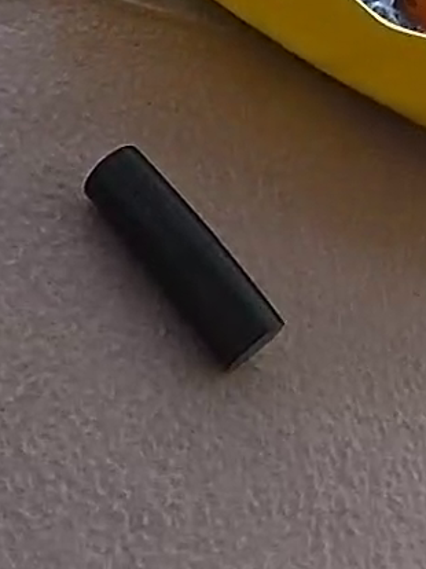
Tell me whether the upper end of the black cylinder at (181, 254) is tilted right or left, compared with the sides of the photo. Left
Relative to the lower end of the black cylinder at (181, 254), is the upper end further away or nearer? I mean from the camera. Further away
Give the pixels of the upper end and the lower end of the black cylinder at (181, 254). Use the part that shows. (101, 160) and (257, 353)
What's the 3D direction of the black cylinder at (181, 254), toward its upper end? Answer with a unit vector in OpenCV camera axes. x=-0.62, y=-0.76, z=0.20
